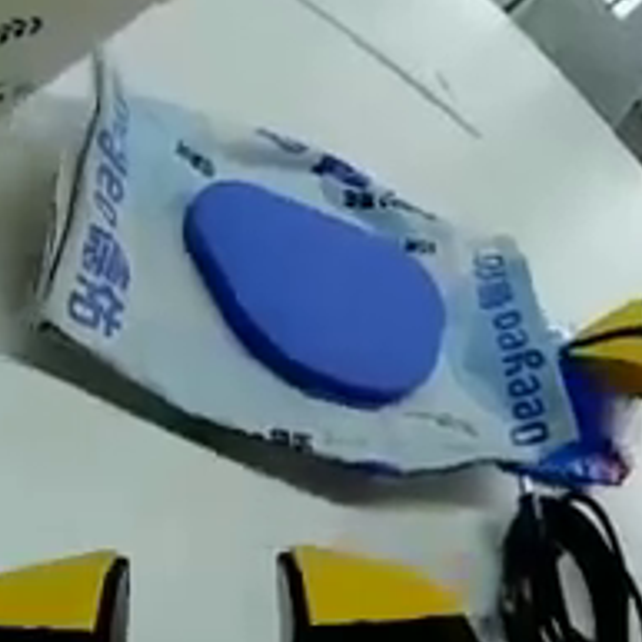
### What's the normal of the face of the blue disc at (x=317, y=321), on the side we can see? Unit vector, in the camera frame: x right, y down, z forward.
x=0.66, y=-0.47, z=-0.58

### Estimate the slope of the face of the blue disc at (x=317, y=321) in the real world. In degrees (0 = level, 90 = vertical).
2°

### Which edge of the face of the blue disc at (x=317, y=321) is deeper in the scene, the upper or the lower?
The upper edge

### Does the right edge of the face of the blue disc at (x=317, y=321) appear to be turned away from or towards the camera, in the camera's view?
Away

